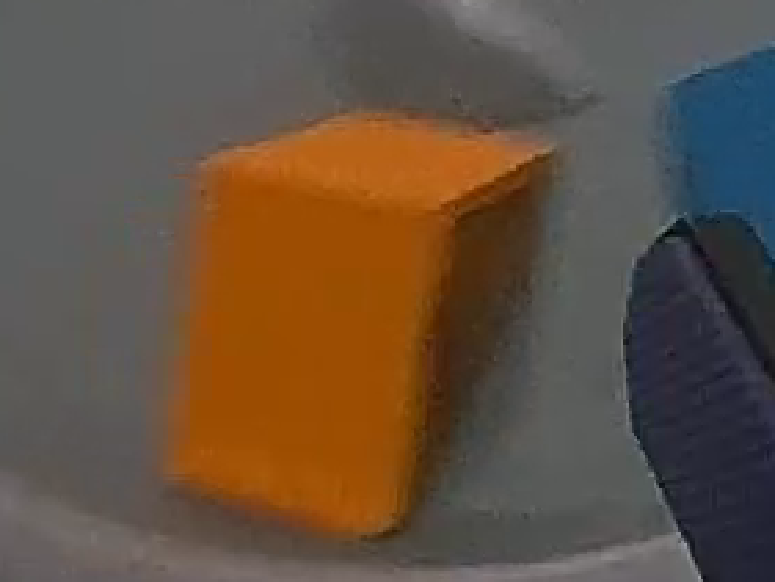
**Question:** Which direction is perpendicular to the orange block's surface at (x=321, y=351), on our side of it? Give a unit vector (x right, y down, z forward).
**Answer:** (-0.34, 0.20, -0.92)

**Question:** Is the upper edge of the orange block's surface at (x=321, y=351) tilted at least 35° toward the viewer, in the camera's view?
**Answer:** No.

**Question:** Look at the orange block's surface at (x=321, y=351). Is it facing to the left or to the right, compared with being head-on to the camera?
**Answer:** Left.

